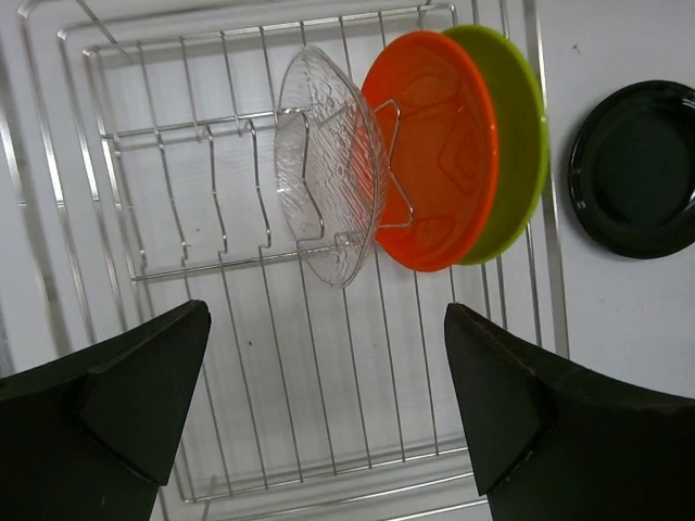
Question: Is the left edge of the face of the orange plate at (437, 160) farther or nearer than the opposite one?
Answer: farther

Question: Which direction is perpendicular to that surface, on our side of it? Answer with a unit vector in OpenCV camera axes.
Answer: [-0.88, 0.15, -0.44]

